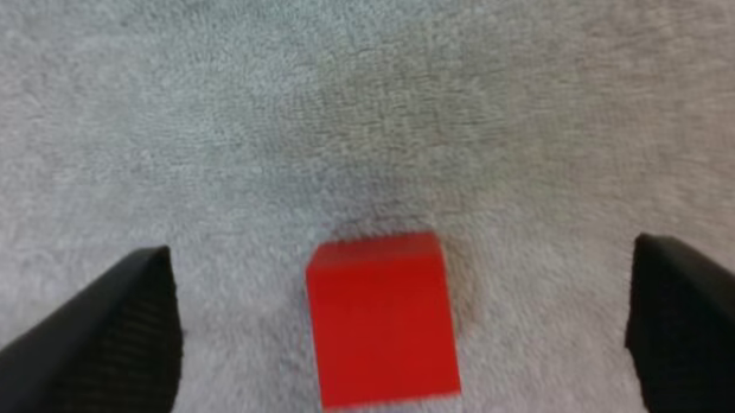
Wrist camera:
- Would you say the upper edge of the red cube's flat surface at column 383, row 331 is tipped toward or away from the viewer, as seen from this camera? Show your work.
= Normal (right, down, forward): x=0.00, y=0.08, z=-1.00
Result: Toward
